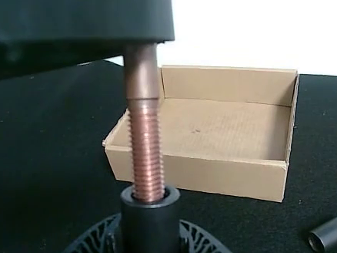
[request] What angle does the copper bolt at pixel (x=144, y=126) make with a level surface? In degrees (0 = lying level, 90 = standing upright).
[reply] 66 deg
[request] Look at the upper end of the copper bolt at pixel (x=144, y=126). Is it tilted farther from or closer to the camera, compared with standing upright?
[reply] farther from the camera
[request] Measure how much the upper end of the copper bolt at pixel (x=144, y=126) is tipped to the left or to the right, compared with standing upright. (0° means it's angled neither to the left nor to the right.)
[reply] to the right by 7 deg
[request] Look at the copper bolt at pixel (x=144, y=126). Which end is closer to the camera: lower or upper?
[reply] the upper end
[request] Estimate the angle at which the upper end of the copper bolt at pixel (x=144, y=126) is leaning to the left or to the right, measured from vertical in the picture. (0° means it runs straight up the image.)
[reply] to the left by 4 deg
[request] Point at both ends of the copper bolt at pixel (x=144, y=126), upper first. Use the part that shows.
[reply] (x=138, y=45) and (x=150, y=203)
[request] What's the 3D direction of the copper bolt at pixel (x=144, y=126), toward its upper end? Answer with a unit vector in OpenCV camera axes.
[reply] x=-0.05, y=-0.98, z=-0.21
